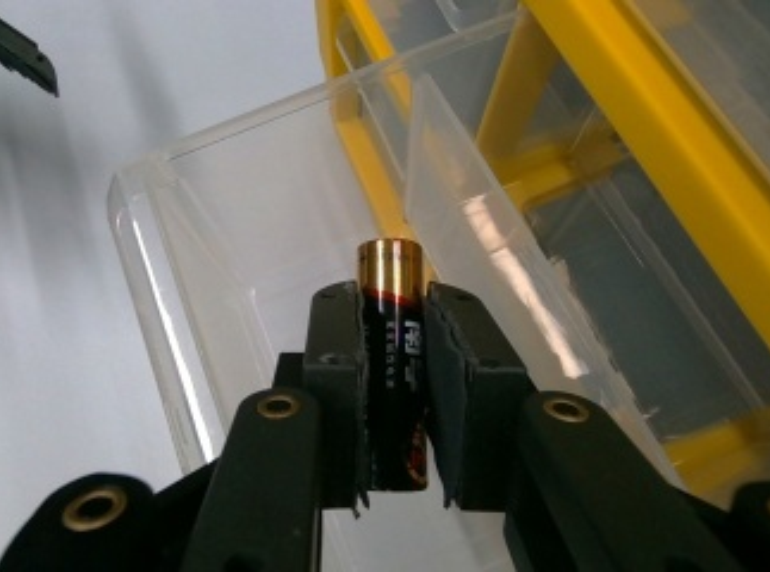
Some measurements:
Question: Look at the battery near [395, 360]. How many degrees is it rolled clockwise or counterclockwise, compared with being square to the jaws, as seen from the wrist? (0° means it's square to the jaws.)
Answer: Counterclockwise by 1 degree

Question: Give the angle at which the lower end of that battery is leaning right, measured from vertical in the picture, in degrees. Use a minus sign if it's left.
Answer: 2

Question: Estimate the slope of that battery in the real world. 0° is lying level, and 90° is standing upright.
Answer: 8 degrees

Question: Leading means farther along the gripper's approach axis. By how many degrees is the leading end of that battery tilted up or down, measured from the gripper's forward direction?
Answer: Up by 59 degrees

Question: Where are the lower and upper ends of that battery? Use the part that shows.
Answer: [400, 490] and [390, 239]

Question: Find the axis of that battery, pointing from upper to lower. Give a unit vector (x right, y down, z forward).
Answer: x=0.04, y=0.97, z=-0.23

